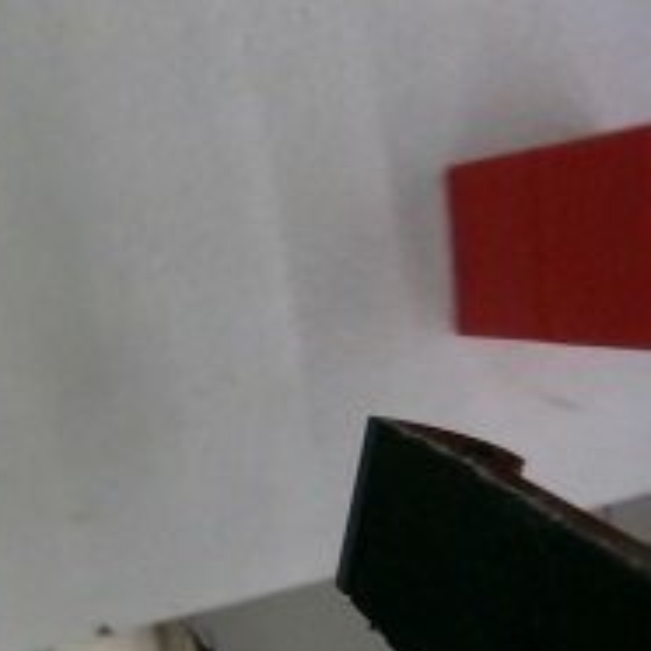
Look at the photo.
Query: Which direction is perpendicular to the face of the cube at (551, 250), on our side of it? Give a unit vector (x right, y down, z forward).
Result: [-0.86, 0.15, -0.49]
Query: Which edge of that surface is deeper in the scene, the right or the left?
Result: Left
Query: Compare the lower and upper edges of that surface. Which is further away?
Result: Lower
